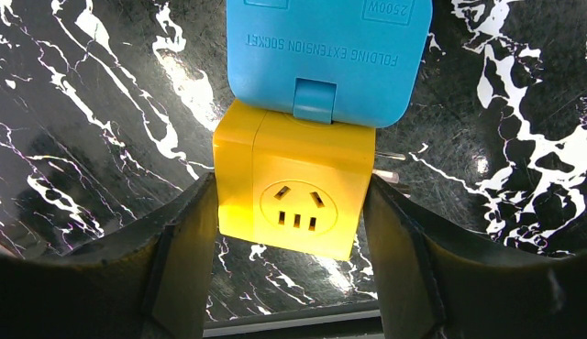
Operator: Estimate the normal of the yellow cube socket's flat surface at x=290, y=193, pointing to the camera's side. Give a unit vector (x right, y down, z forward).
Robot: x=-0.19, y=0.61, z=-0.77
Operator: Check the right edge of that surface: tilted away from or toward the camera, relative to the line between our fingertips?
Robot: toward the camera
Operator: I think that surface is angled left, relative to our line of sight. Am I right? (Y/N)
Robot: Y
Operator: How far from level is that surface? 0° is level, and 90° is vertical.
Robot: 2°
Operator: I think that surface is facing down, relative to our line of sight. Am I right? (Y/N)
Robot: Y
